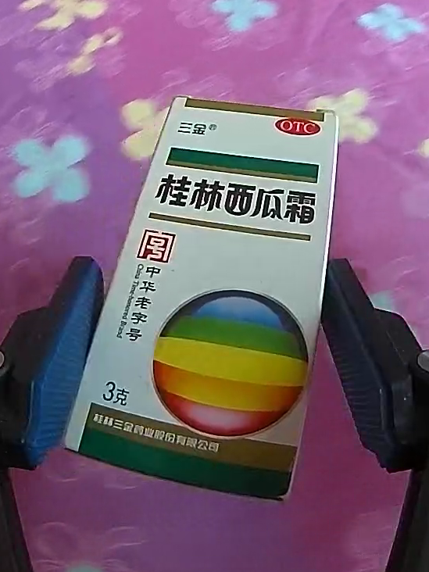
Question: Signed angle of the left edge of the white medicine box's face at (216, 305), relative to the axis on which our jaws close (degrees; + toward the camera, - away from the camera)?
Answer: -5

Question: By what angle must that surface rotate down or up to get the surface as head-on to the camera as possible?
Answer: Turn it down by 18°

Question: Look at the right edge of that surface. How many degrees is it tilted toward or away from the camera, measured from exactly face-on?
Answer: Toward by 4°

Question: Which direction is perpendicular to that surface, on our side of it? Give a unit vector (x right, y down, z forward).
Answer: [-0.06, -0.34, -0.94]

